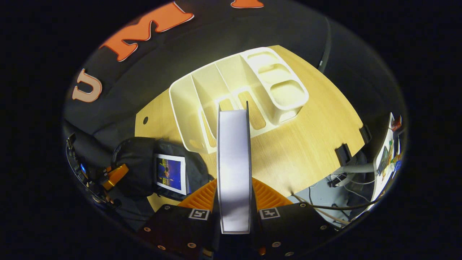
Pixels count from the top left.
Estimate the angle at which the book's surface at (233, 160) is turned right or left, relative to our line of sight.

7 degrees left

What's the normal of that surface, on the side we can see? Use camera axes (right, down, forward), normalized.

x=-0.14, y=-0.29, z=-0.95

